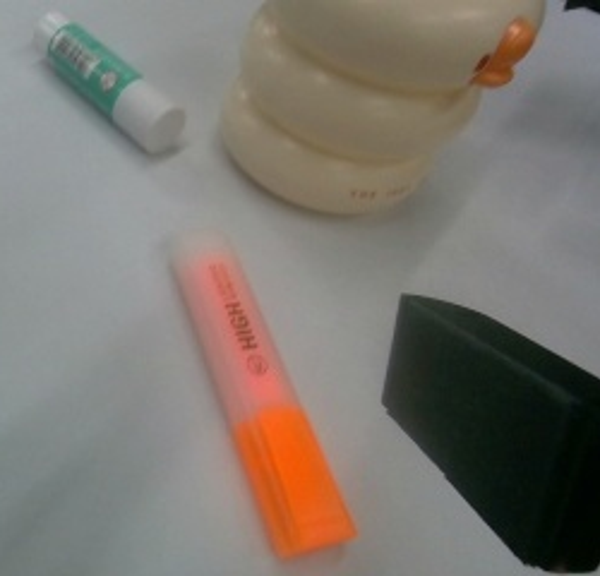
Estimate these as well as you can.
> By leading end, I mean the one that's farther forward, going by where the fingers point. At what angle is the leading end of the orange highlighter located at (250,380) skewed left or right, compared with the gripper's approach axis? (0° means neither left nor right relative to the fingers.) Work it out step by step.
Ends: upper (194,234); lower (315,548)
Axis, lower to upper (right, down, forward): x=-0.38, y=-0.80, z=0.46
Fingers: x=-0.31, y=-0.30, z=0.90
Result: Left by 15°.
